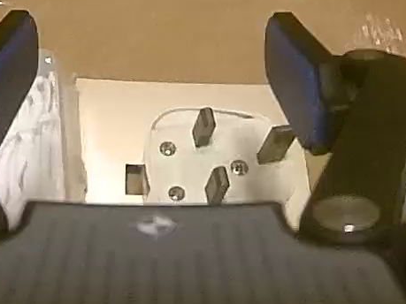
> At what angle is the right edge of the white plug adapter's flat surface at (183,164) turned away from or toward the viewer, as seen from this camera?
0 deg.
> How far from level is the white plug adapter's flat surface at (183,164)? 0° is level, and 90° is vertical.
8 deg.
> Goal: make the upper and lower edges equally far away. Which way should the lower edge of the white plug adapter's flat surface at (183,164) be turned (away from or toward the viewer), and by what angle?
Turn it 20 deg away from the viewer.
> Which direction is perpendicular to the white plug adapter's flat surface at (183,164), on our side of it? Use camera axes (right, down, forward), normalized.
x=0.03, y=-0.35, z=-0.94
